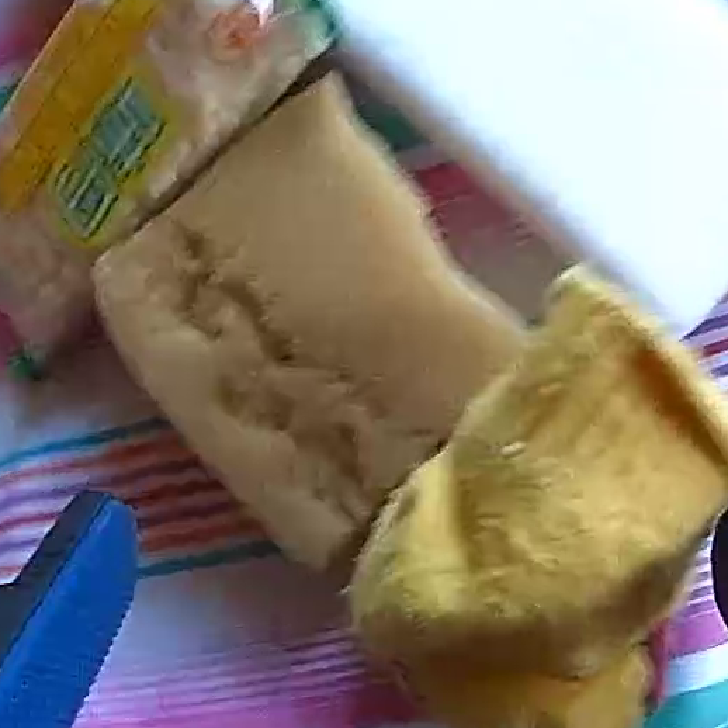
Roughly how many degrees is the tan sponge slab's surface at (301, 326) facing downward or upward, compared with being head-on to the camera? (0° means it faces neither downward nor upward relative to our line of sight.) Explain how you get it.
Normal (right, down, forward): (-0.23, -0.02, -0.97)
Result: up by 4°
